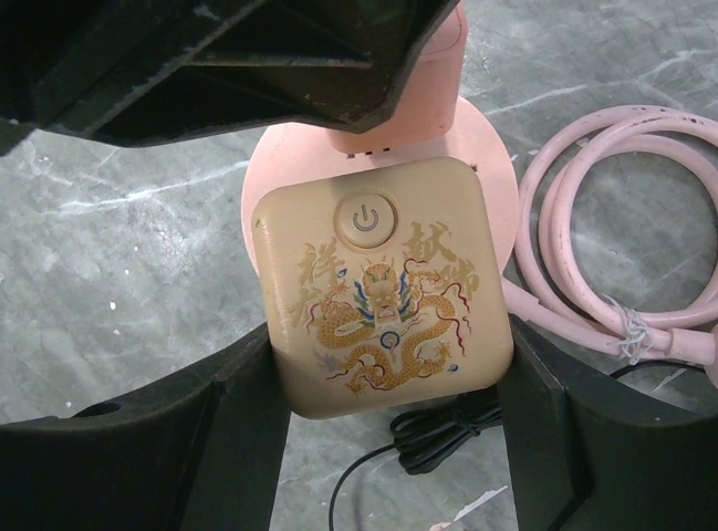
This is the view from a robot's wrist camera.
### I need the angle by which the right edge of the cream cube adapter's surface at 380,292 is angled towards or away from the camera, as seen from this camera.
towards by 4 deg

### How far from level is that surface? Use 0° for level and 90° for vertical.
3 deg

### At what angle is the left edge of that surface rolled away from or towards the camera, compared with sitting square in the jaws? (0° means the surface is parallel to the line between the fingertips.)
towards by 1 deg

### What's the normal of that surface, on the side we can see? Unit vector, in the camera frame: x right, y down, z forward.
[-0.11, -0.04, -0.99]

